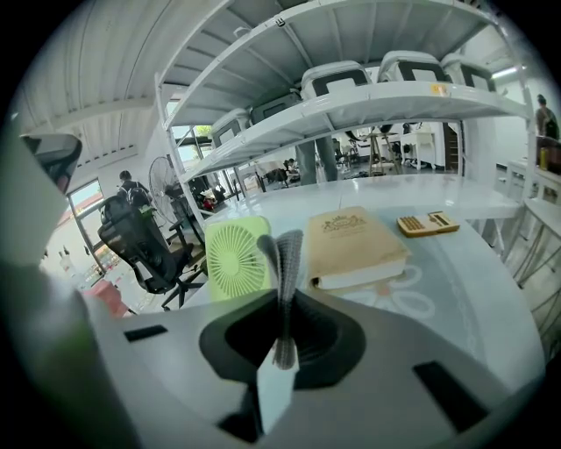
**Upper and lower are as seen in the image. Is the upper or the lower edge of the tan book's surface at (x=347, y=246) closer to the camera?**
Lower

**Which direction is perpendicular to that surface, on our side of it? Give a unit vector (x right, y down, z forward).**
x=-0.33, y=-0.86, z=-0.38

